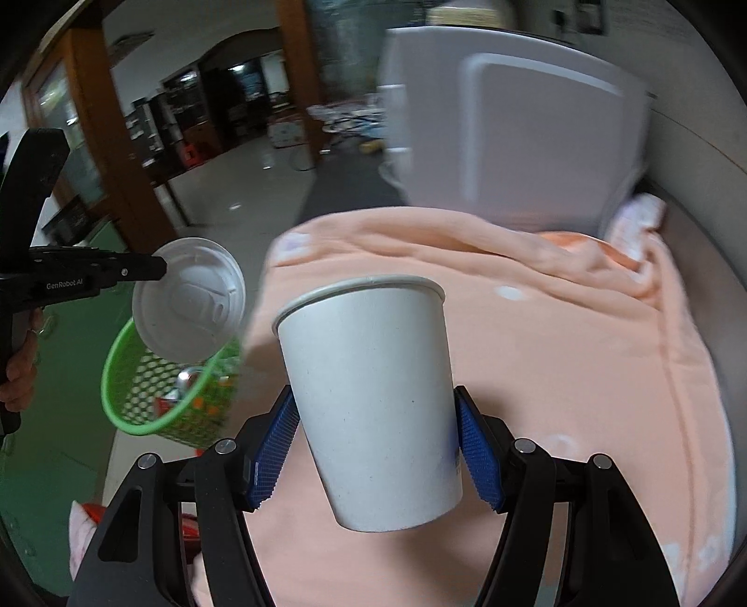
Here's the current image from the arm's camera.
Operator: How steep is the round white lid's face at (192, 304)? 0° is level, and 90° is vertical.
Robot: 52 deg
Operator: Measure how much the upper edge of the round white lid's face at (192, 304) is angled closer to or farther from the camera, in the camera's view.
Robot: closer to the camera by 2 deg
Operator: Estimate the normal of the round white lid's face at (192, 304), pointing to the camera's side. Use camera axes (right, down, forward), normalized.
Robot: x=0.38, y=0.03, z=-0.92
